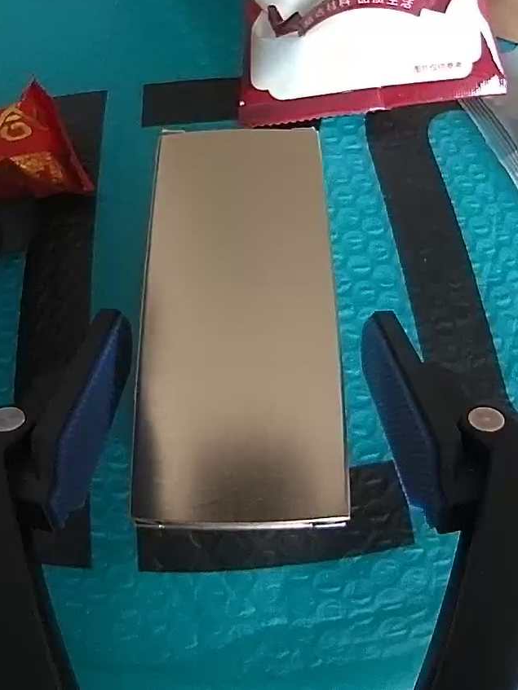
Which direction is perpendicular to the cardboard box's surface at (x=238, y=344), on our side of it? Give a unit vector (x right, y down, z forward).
[0.00, -0.23, -0.97]
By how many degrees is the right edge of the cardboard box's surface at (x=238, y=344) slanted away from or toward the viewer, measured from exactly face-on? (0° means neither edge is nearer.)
Toward by 2 deg.
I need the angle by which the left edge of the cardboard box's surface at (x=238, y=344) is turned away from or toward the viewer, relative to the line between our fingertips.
Away by 2 deg.
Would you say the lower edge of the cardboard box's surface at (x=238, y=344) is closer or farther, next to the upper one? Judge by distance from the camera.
Closer.
